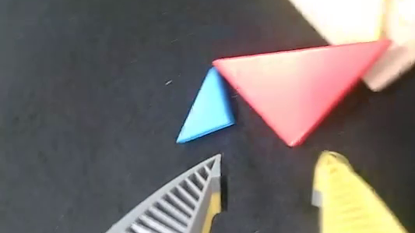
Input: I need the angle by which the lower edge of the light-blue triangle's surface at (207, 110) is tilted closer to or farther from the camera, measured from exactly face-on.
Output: 0°.
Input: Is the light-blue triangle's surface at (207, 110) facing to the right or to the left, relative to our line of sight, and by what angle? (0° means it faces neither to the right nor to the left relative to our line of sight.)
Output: Left by 27°.
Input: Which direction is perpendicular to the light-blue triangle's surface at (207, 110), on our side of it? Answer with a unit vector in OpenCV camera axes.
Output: x=-0.46, y=0.02, z=-0.89
